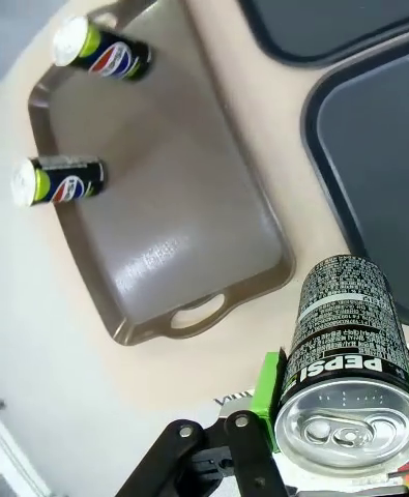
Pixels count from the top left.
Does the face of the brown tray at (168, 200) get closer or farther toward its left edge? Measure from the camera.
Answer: farther
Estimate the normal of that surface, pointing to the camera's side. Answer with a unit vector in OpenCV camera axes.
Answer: [-0.48, 0.22, -0.85]
